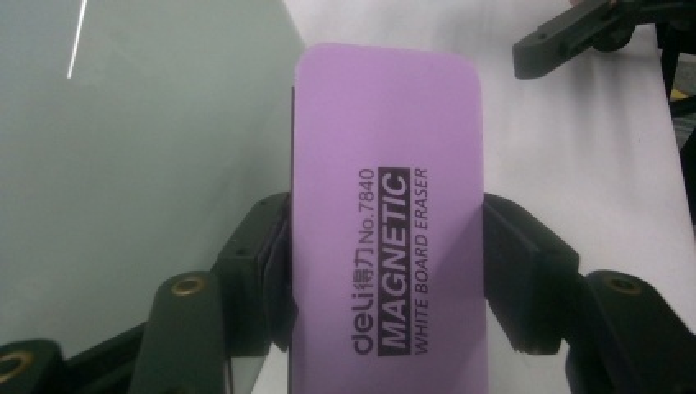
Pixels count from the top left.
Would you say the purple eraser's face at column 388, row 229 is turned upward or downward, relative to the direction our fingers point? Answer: Upward
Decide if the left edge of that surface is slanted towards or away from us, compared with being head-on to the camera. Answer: Towards us
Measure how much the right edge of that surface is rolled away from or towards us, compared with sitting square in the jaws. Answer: 9 degrees away from us
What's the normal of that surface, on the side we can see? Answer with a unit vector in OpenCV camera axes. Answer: [0.16, -0.10, -0.98]
